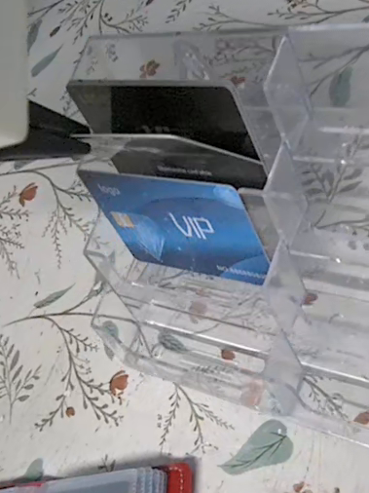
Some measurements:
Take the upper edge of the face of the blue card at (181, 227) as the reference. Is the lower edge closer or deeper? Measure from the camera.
deeper
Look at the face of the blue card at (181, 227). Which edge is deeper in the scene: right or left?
left
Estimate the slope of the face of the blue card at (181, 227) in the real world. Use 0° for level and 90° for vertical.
87°
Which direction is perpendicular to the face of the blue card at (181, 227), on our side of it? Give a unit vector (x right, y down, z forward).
(-0.35, 0.82, -0.44)
